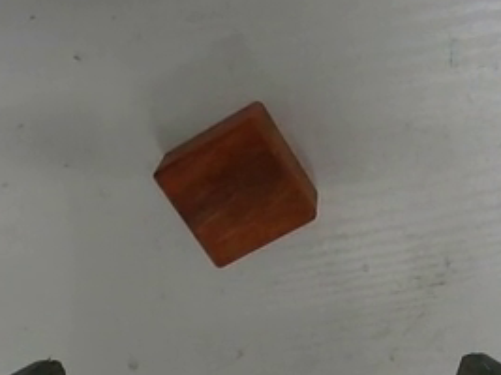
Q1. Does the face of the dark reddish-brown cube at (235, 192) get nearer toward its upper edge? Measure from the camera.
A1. Yes

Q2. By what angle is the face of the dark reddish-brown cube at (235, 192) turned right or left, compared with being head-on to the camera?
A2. Left by 5°

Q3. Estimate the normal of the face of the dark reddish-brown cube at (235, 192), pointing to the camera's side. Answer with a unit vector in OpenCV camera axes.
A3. (-0.07, 0.34, -0.94)

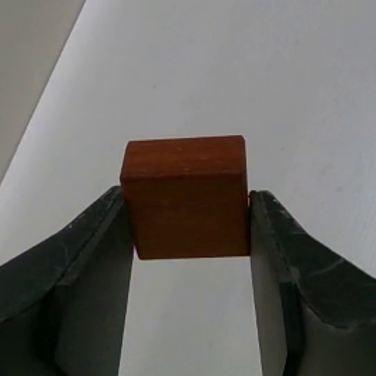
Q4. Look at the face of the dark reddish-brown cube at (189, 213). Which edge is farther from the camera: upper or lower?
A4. Lower

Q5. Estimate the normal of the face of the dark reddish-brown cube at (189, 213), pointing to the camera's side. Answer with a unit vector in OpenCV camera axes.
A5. (-0.10, 0.62, -0.78)

